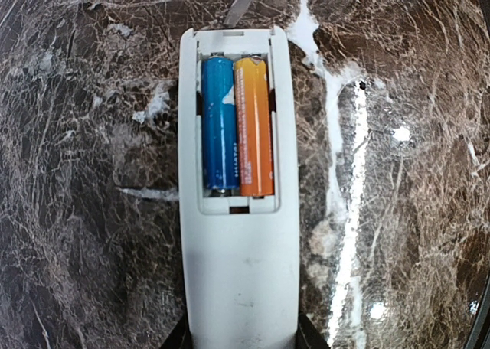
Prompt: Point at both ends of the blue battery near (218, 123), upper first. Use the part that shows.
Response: (216, 56) and (221, 190)

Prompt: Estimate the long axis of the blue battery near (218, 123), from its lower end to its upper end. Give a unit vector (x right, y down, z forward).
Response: x=-0.05, y=-1.00, z=0.04

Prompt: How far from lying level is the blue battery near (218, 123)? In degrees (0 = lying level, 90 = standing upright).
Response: 0°

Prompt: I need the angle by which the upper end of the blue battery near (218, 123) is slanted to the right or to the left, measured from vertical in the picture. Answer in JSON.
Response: {"direction": "left", "degrees": 2}

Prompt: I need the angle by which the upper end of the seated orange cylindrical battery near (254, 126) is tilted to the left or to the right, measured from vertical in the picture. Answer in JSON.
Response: {"direction": "left", "degrees": 4}

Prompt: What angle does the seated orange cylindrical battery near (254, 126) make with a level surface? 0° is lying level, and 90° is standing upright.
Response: 0°

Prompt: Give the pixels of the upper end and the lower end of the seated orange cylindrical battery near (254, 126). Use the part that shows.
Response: (249, 57) and (259, 196)

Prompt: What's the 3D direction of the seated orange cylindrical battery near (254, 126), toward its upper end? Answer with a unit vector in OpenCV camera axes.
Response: x=-0.06, y=-1.00, z=0.03

